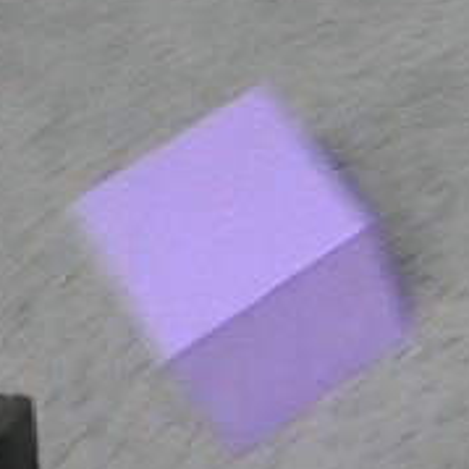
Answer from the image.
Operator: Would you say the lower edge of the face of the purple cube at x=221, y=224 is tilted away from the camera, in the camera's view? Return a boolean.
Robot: false
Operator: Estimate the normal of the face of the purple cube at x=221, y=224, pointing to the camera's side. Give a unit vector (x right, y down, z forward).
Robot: [-0.31, -0.53, -0.79]
